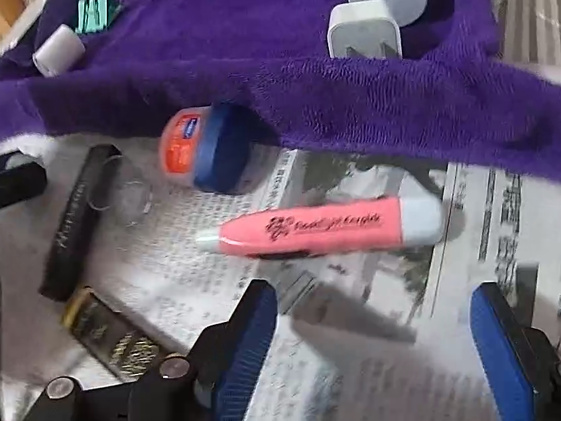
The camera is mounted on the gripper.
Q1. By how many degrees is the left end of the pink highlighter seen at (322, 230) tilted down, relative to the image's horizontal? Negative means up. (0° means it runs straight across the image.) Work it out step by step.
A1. Ends: left (198, 238); right (447, 220)
Result: 4

